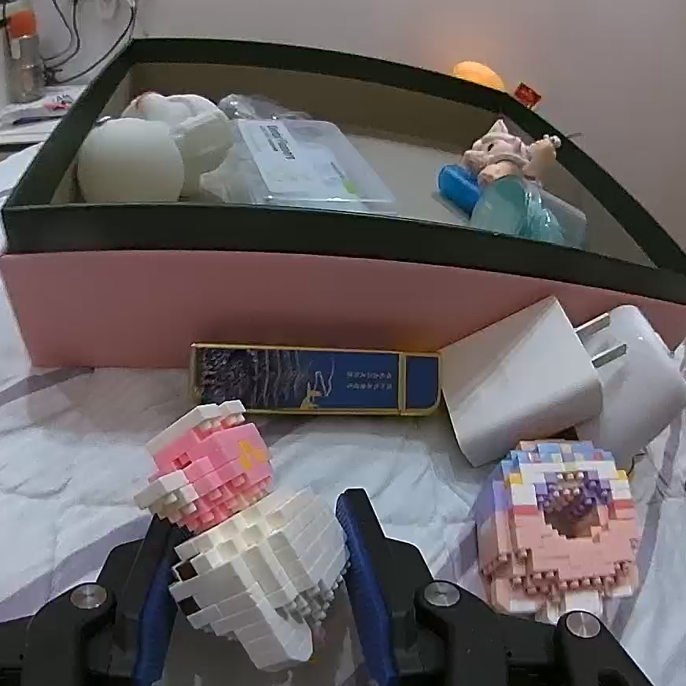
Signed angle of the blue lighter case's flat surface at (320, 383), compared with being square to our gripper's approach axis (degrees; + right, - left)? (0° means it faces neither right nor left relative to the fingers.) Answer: 8
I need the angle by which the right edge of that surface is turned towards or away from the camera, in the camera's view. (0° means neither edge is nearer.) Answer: Away from the camera by 16 degrees.
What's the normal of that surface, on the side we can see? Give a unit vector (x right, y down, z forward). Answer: x=0.31, y=-0.08, z=-0.95
